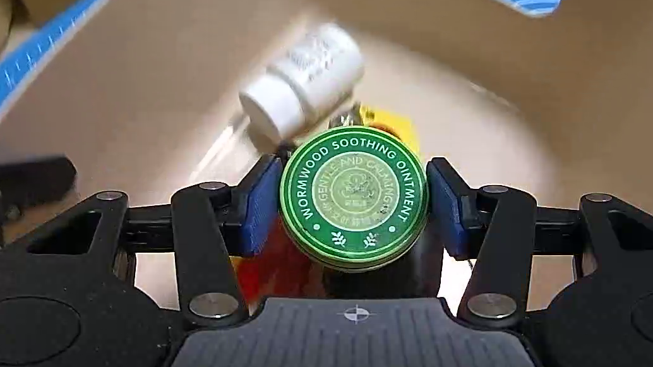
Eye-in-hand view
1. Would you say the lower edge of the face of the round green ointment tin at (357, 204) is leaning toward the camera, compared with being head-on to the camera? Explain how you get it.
Normal (right, down, forward): (-0.03, -0.34, -0.94)
Result: Yes
